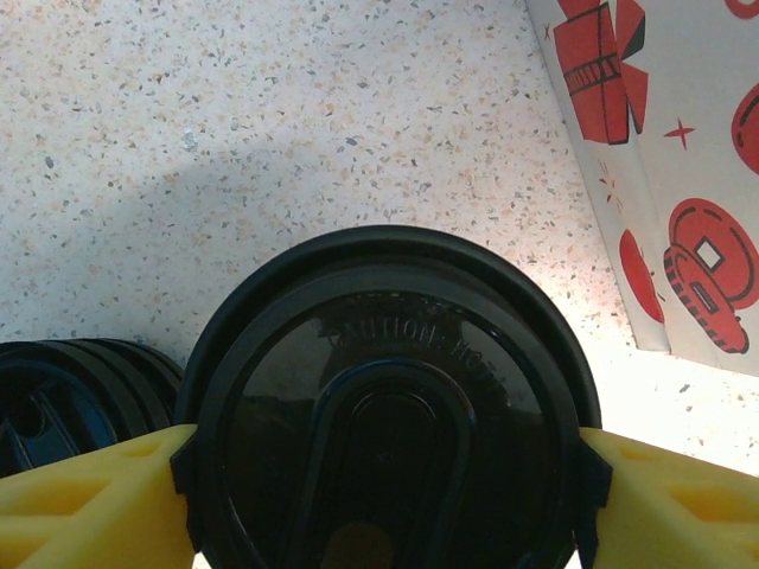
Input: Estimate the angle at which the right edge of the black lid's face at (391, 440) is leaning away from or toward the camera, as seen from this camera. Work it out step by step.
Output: Normal (right, down, forward): (-0.01, 0.03, -1.00)
Result: 1 deg away
